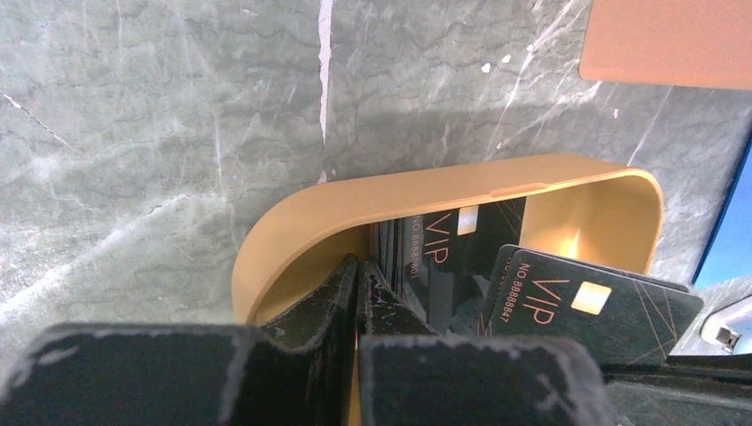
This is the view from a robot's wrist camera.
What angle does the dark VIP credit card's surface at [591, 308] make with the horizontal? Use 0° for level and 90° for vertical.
44 degrees
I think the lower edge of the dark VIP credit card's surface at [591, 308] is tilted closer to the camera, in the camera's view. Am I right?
nope
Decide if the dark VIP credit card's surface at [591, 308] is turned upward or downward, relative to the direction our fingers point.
upward
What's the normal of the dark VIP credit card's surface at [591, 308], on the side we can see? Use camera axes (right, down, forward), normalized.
[-0.32, 0.33, -0.89]
